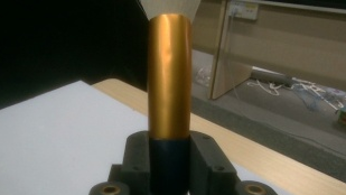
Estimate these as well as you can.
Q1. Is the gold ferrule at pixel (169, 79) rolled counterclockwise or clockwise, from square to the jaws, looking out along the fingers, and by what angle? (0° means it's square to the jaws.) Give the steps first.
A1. Ends: upper (171, 14); lower (167, 138)
Axis, lower to upper (right, down, forward): (0.03, -0.99, 0.13)
Fingers: (-0.11, -0.15, 0.98)
Result: 2 degrees clockwise.

